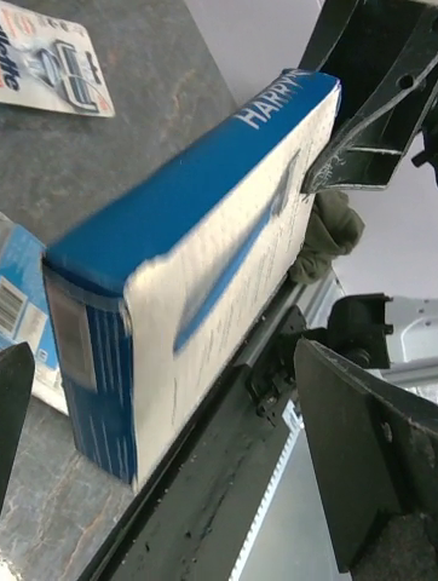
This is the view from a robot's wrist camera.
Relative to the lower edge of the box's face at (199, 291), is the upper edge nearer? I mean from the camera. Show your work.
Normal (right, down, forward): (0.89, 0.36, -0.29)
Result: yes
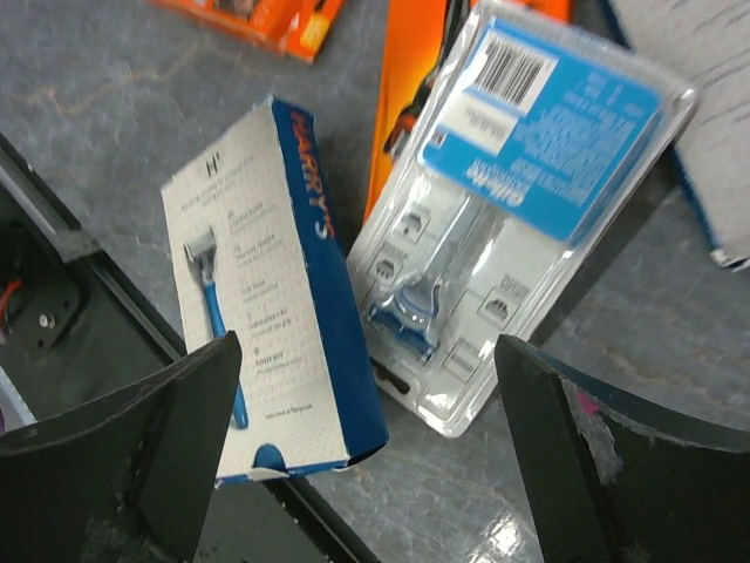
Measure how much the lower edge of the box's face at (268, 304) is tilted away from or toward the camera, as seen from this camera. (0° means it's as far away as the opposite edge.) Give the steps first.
Normal (right, down, forward): (-0.59, -0.03, -0.81)
Result: 0°
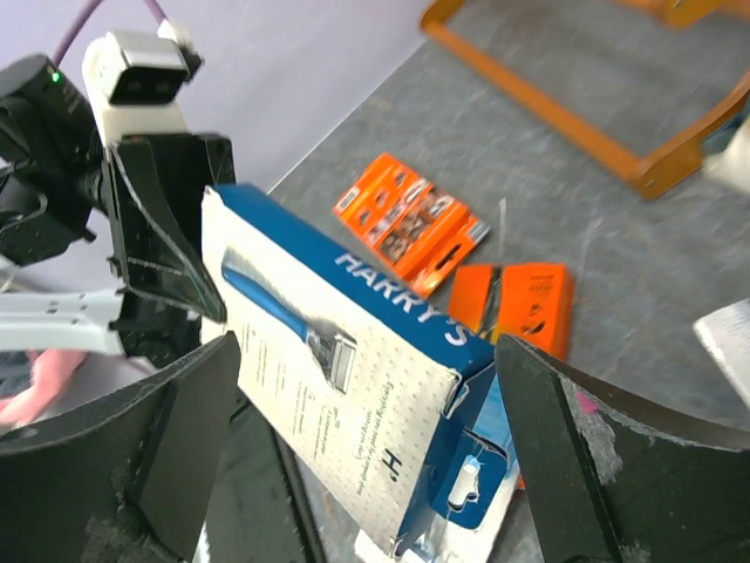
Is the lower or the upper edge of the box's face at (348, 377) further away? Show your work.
Normal (right, down, forward): (-0.71, 0.21, -0.67)
Result: lower
